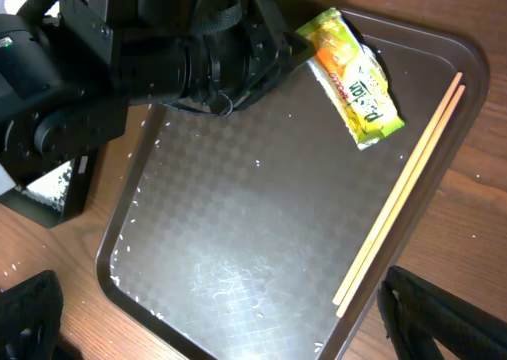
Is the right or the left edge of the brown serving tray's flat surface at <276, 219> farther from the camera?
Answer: The left edge
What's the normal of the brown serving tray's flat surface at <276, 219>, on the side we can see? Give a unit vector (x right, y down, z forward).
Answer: x=-0.26, y=0.02, z=-0.97
